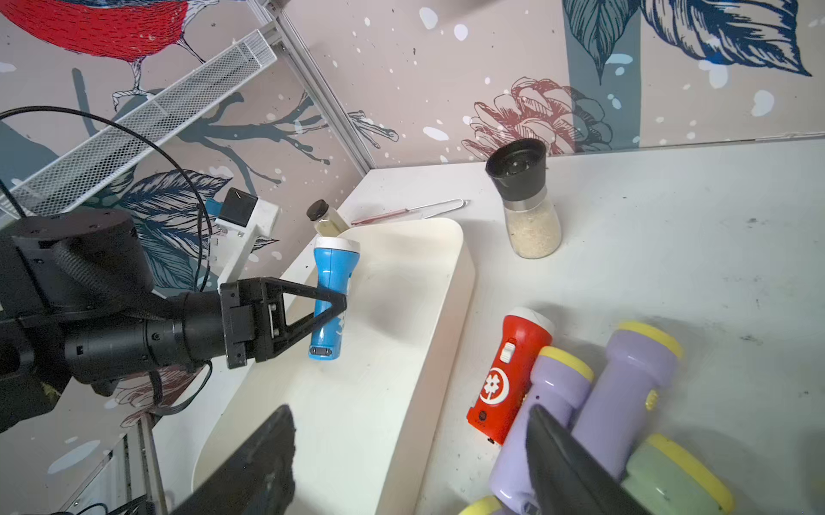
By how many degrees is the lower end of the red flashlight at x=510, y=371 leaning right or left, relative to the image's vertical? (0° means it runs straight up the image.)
left by 21 degrees
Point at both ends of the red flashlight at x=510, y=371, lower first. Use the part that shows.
x=486, y=436 and x=533, y=310
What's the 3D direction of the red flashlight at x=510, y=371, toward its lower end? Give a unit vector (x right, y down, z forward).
x=-0.48, y=0.83, z=-0.28
